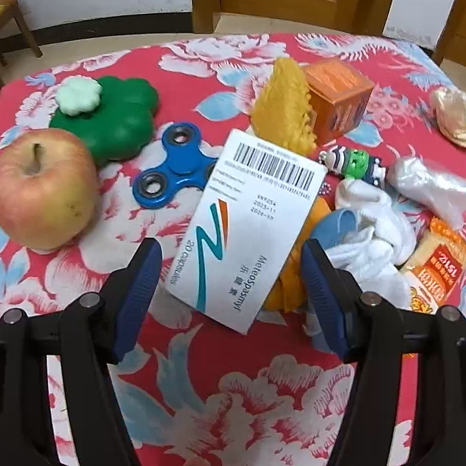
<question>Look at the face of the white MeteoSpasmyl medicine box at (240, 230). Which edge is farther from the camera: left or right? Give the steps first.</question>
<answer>Normal (right, down, forward): x=-0.31, y=0.10, z=-0.95
Result: left</answer>
